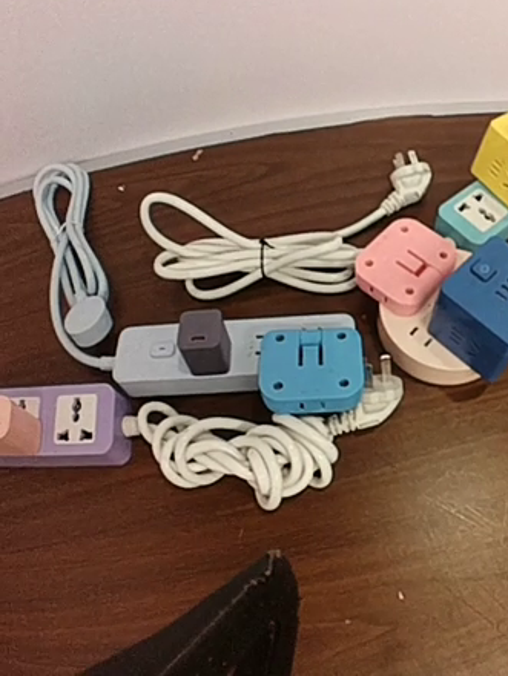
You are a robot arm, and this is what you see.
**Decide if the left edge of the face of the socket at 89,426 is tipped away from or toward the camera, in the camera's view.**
away

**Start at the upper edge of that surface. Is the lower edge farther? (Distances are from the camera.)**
no

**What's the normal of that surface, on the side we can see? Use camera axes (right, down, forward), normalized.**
(-0.18, -0.42, -0.89)

